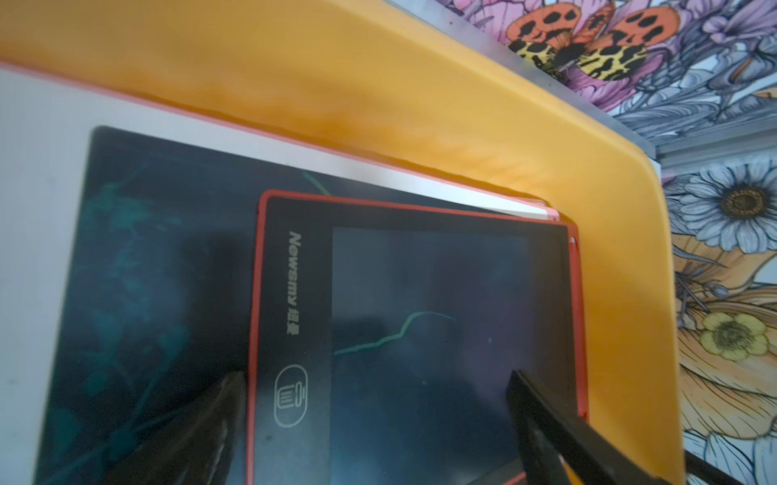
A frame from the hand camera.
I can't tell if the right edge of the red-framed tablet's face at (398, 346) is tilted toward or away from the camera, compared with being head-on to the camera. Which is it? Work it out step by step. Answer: Normal (right, down, forward): x=0.51, y=-0.08, z=-0.86
Result: Away
